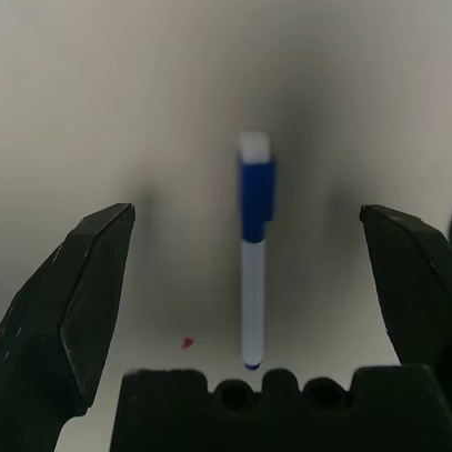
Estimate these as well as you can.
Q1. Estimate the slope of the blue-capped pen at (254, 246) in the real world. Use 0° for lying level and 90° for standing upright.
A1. 1°

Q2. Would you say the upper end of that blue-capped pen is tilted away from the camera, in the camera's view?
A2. nope

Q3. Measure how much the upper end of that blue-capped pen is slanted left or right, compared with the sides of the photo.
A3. 1° right

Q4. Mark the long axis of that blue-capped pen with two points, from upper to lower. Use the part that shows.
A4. (256, 131) and (252, 369)

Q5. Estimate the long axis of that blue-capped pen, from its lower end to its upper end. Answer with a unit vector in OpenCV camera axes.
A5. (-0.02, -0.82, -0.57)

